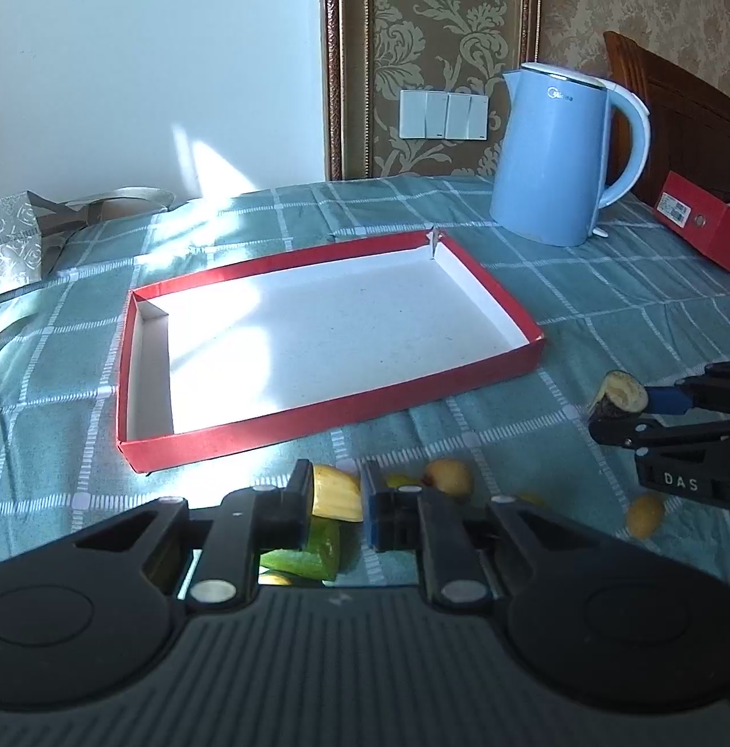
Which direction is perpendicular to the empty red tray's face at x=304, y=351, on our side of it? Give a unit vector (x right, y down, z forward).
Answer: x=0.04, y=-0.69, z=-0.72
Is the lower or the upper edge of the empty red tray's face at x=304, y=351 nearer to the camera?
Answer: the lower edge
